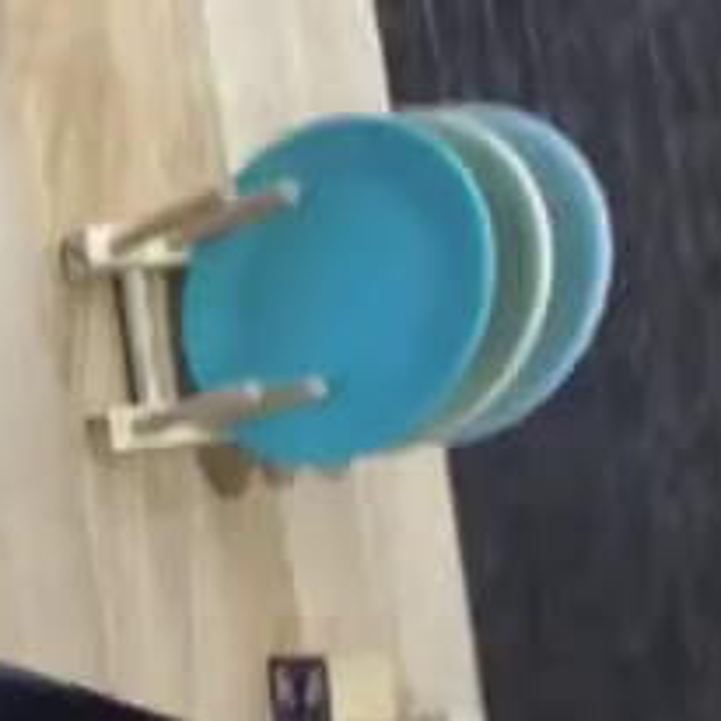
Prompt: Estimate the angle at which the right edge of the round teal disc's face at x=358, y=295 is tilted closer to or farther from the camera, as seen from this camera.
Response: 35 degrees closer

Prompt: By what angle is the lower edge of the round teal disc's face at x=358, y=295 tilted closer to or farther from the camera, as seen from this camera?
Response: 4 degrees closer

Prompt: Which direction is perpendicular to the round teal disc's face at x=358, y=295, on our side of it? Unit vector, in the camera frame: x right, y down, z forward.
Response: x=-0.57, y=-0.03, z=-0.82

